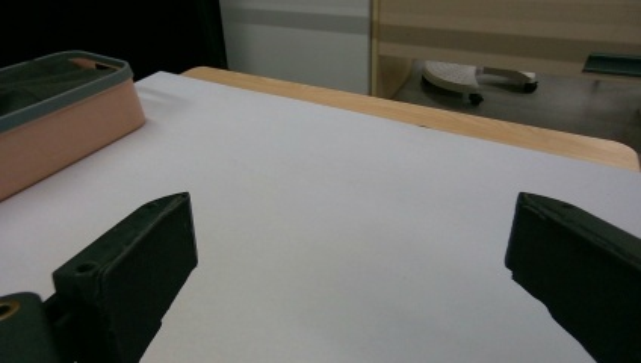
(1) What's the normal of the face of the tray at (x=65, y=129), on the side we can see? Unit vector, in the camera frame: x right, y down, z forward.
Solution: [0.86, 0.38, -0.35]
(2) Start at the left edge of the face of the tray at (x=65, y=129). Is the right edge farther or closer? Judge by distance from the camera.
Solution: farther
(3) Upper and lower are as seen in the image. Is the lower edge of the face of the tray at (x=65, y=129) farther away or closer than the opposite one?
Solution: farther away
